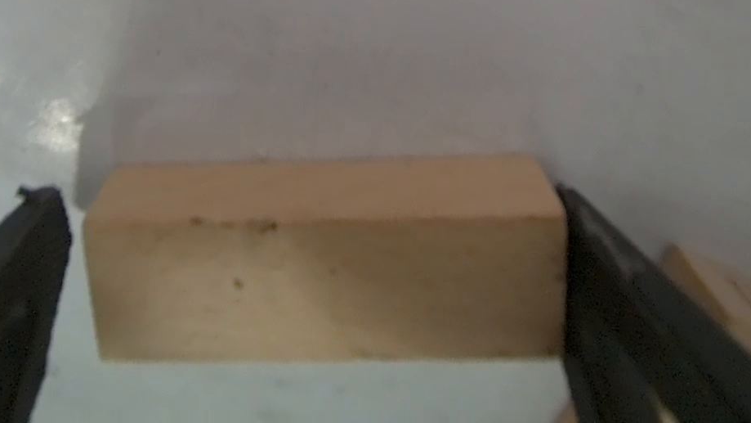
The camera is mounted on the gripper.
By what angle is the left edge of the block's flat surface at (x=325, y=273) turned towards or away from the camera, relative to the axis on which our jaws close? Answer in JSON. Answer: {"direction": "away", "degrees": 3}
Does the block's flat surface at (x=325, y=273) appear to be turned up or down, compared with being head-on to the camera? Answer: down
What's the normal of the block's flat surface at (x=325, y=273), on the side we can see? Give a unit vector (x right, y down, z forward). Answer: [0.07, 0.56, -0.82]
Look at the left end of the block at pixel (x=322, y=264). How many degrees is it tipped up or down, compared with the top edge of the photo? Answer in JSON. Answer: {"direction": "none", "degrees": 0}
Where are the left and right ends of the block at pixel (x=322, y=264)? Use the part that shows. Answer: (x=77, y=262) and (x=574, y=265)
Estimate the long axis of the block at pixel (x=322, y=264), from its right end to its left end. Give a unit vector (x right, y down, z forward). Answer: [-1.00, 0.03, -0.05]
